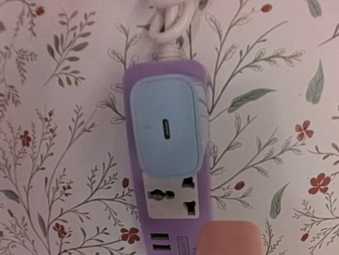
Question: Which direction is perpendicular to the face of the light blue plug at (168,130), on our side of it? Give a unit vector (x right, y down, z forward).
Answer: x=-0.16, y=0.18, z=-0.97

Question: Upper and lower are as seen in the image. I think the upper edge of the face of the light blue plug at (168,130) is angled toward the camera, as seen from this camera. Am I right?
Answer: yes

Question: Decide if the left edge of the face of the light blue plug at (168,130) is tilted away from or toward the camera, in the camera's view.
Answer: away from the camera

